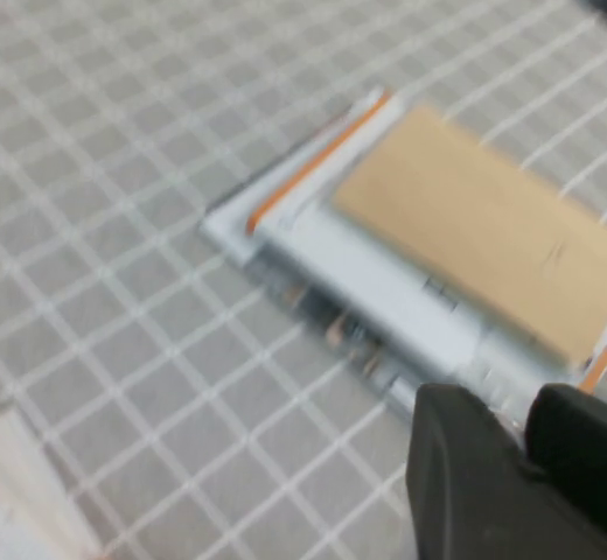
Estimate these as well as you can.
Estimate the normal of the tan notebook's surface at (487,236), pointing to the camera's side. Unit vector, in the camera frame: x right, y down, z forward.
[0.24, -0.49, -0.84]
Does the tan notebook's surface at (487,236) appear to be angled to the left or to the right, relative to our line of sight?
right
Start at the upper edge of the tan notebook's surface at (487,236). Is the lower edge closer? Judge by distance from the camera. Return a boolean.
true
